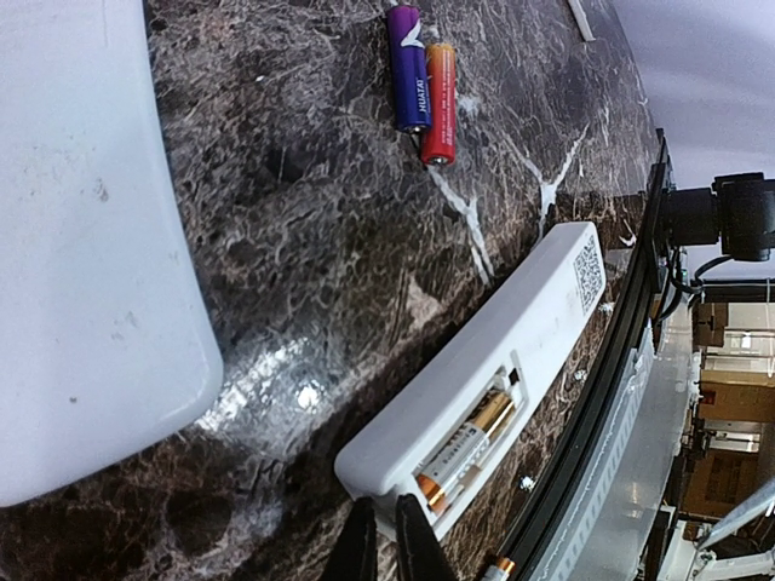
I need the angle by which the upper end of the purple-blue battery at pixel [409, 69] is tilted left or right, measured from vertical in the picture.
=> 5° left
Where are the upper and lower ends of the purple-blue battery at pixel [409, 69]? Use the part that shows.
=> [403, 6] and [414, 132]
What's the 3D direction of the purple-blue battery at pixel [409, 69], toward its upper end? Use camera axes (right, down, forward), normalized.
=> (-0.05, -1.00, -0.07)
